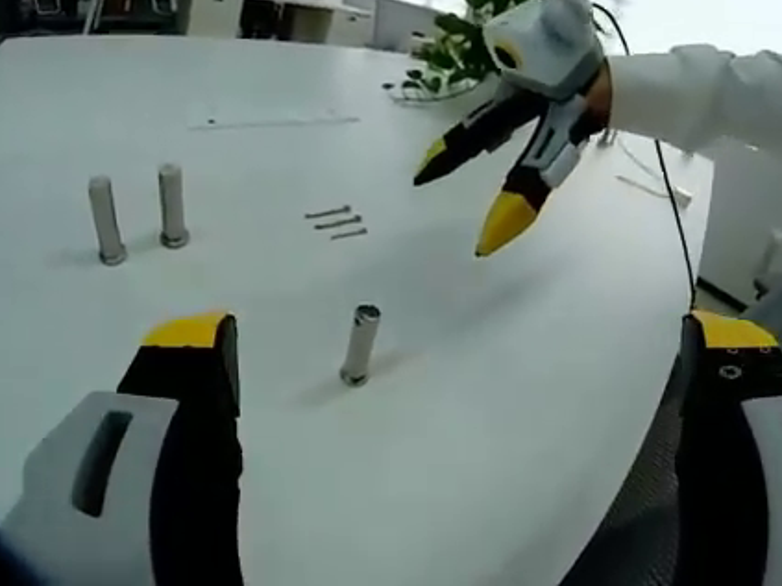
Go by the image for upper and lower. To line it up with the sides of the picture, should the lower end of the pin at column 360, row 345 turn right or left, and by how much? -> Turn it 13 degrees right
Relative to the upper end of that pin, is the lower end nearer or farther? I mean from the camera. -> Farther
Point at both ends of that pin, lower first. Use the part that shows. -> column 351, row 385 and column 370, row 304
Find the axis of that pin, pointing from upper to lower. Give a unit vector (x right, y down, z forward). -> [-0.20, 0.72, 0.67]
